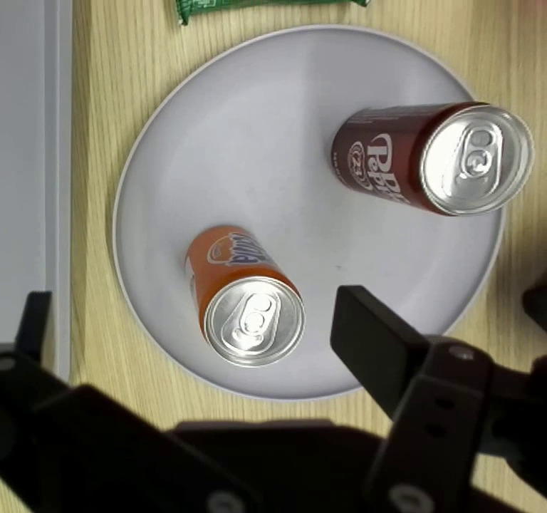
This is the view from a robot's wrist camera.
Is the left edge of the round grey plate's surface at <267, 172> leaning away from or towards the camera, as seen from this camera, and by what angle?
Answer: Towards the camera by 16°
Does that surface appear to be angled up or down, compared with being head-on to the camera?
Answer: Down
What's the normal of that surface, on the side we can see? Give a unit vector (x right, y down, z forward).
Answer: [0.28, 0.29, -0.91]
